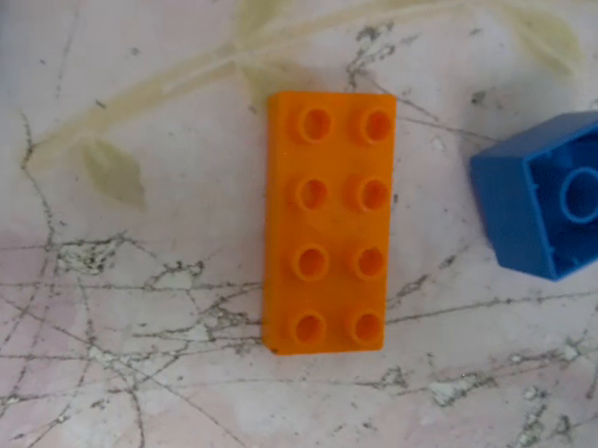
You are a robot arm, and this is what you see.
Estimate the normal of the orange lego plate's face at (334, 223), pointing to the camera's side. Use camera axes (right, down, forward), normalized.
(0.36, 0.08, -0.93)
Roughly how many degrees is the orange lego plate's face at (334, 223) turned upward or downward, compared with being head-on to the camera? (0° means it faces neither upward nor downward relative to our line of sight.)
5 deg downward
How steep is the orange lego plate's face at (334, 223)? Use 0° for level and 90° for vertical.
2 deg
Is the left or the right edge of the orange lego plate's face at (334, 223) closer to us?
the left edge
